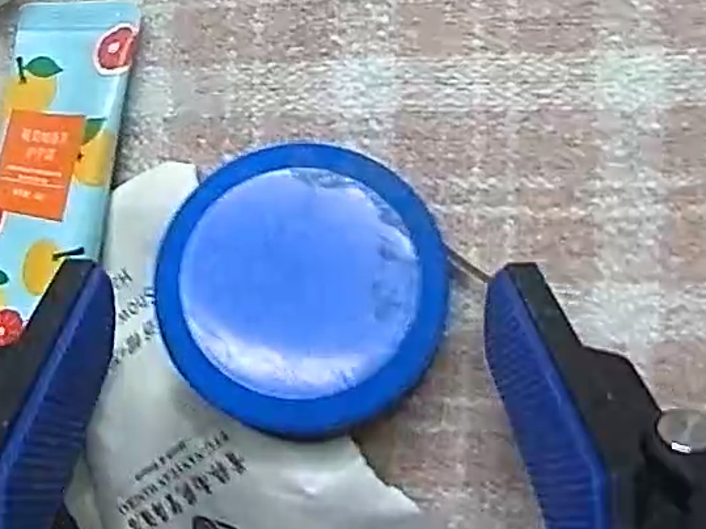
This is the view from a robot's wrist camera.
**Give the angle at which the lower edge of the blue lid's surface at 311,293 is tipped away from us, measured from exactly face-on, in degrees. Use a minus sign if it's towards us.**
0

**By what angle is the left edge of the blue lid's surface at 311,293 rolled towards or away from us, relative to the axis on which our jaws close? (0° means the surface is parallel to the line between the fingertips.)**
13° away from us.

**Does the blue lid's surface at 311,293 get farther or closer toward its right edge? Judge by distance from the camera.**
Closer.

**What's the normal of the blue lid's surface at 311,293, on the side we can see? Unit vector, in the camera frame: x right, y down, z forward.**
[-0.16, -0.03, -0.99]

